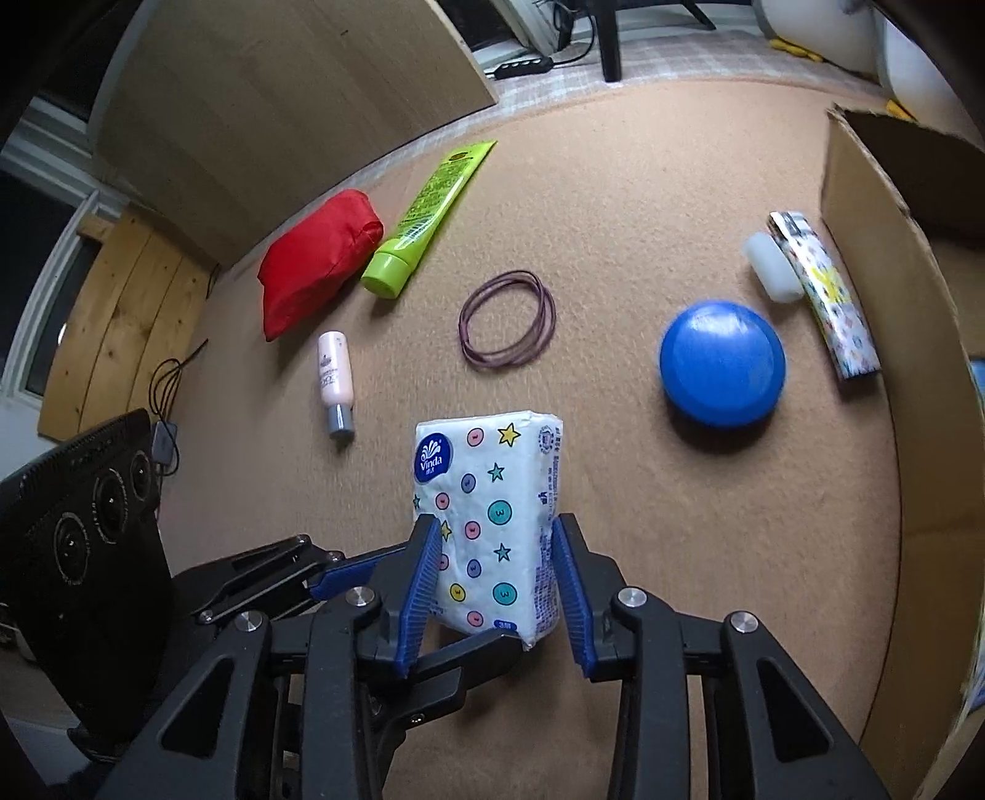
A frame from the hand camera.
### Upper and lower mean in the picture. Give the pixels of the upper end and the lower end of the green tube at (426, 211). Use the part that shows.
(482, 133) and (375, 294)

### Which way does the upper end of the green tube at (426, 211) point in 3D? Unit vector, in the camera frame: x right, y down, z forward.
(0.35, -0.90, 0.26)

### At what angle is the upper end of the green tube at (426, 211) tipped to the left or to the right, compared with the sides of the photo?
to the right by 34 degrees

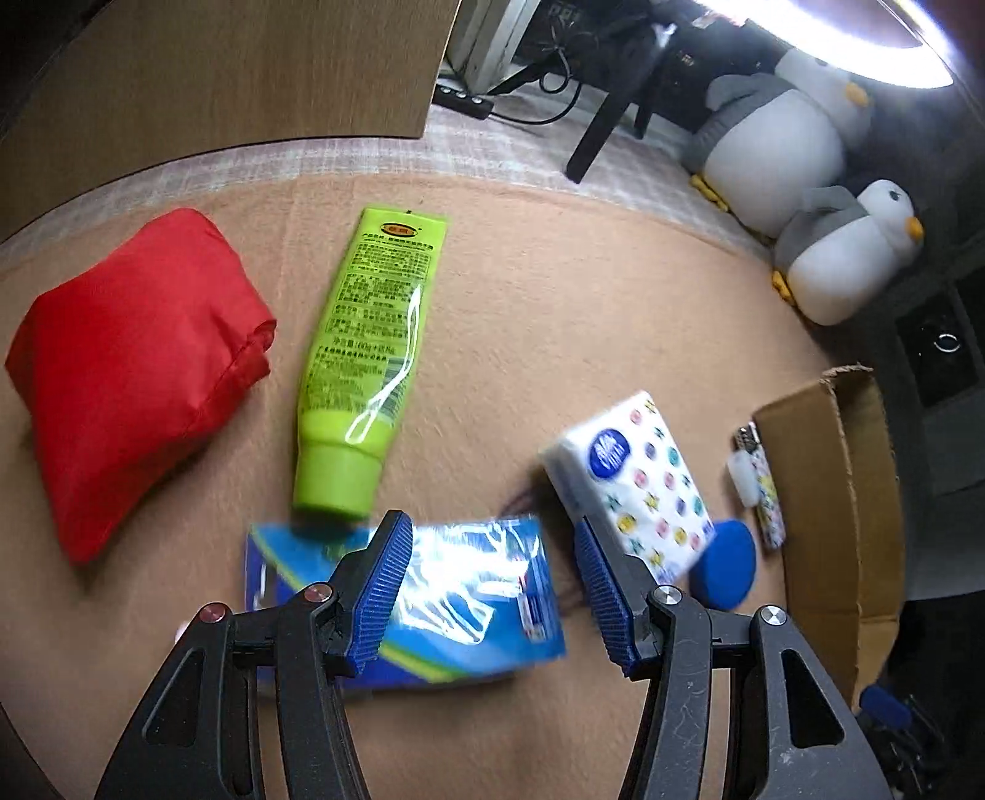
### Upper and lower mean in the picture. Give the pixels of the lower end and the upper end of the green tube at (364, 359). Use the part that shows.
(336, 515) and (407, 208)

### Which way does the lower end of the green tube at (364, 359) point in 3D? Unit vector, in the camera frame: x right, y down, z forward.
(-0.01, 0.87, -0.50)

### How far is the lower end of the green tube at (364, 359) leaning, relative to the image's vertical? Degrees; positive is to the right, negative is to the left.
-13

